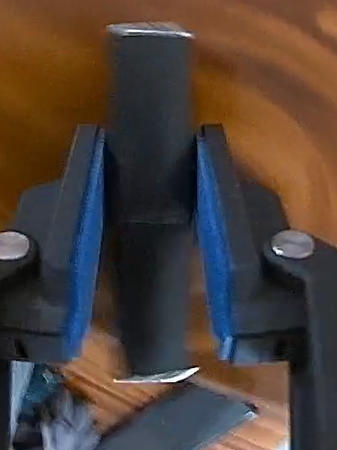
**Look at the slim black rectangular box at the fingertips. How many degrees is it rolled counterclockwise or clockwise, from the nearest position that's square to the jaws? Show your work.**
Ends: upper (151, 23); lower (149, 381)
Axis, lower to upper (right, down, forward): [0.01, -0.94, -0.33]
Fingers: [-0.04, -0.62, 0.78]
Result: 0 degrees

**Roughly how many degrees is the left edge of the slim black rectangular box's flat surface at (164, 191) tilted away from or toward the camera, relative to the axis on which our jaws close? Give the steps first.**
Normal (right, down, forward): [-0.02, 0.33, -0.95]
Line between the fingertips: [1.00, -0.01, 0.04]
Result: 3 degrees away from the camera

